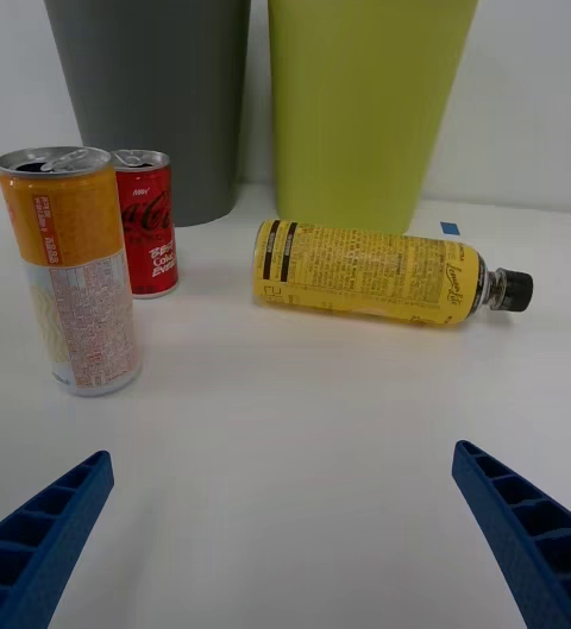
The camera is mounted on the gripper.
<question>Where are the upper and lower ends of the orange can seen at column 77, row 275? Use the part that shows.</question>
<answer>column 50, row 147 and column 103, row 394</answer>
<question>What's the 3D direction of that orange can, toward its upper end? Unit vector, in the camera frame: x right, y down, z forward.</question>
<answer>x=0.06, y=-0.83, z=-0.55</answer>
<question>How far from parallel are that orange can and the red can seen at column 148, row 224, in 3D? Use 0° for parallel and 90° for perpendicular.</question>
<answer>2°</answer>
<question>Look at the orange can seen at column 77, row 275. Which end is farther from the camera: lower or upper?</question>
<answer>lower</answer>
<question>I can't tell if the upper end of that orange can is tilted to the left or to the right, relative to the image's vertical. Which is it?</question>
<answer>left</answer>
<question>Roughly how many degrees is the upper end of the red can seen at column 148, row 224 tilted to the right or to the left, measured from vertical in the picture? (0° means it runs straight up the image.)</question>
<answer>7° left</answer>
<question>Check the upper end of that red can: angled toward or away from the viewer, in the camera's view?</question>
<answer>toward</answer>
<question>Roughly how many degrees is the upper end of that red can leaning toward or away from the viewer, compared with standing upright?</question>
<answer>0°</answer>
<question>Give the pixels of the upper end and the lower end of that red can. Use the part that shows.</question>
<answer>column 139, row 150 and column 157, row 295</answer>
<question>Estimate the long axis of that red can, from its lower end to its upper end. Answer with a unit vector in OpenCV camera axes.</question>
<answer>x=0.04, y=-0.84, z=-0.54</answer>
